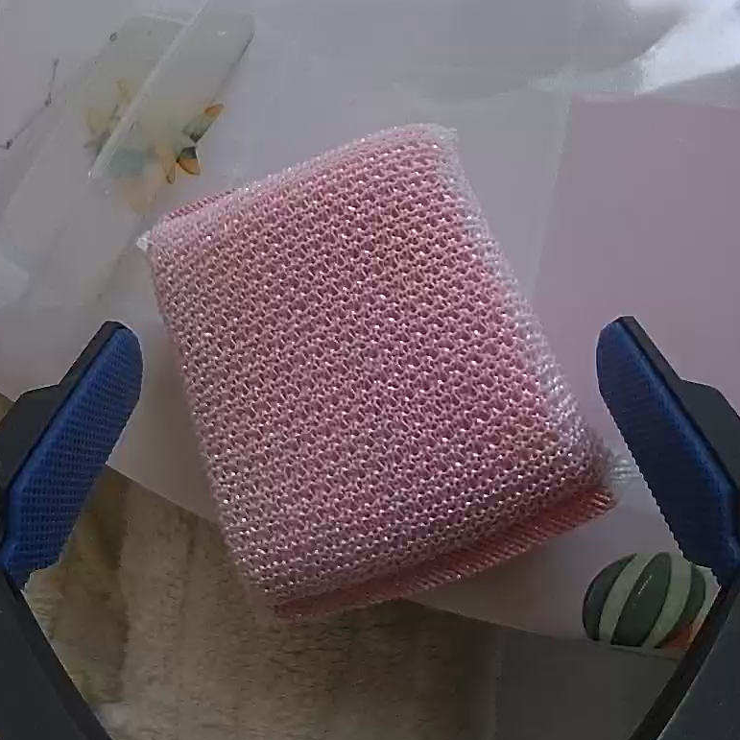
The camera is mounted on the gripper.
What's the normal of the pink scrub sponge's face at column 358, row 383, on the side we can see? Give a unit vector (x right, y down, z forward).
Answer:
(-0.19, -0.09, -0.98)
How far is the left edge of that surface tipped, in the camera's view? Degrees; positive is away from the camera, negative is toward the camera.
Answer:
12
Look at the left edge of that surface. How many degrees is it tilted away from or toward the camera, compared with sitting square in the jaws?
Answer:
11° away from the camera.
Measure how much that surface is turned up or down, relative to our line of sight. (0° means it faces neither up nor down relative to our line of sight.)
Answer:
4° up.
